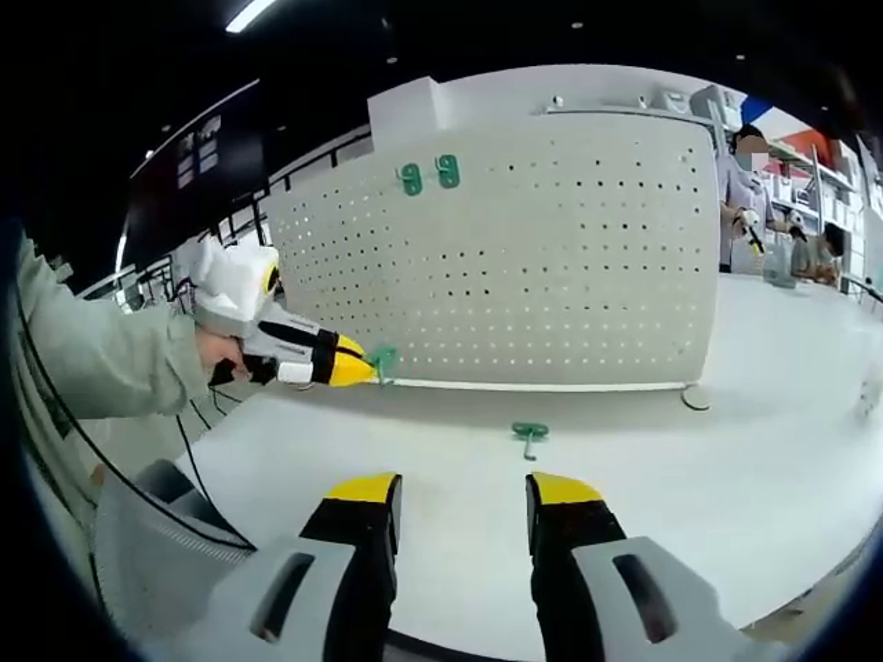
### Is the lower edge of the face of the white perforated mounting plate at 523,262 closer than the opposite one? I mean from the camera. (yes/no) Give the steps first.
Normal (right, down, forward): (-0.35, 0.41, -0.84)
Result: no

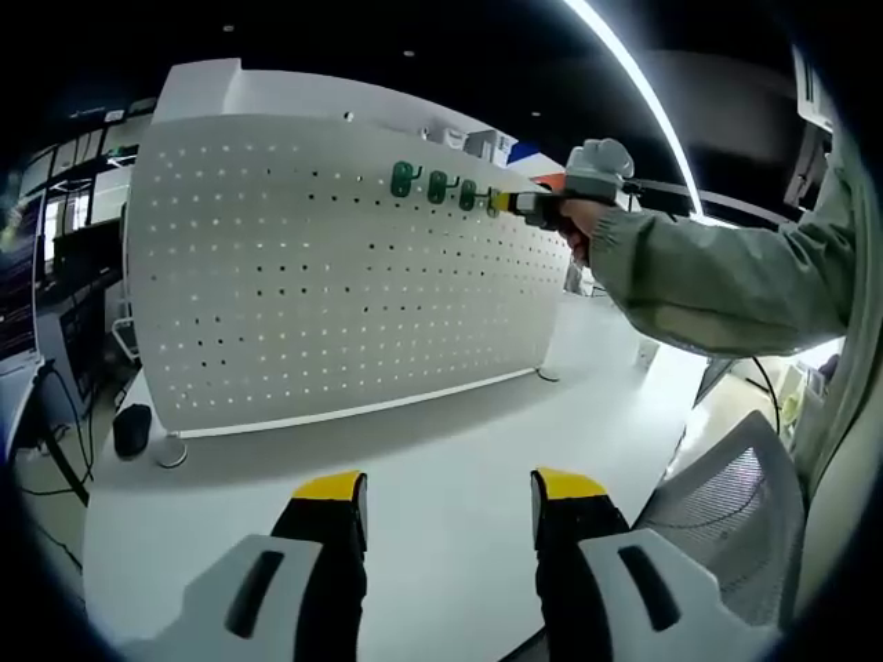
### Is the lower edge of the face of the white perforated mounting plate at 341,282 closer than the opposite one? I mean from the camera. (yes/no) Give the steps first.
Normal (right, down, forward): (0.56, 0.35, -0.75)
Result: no

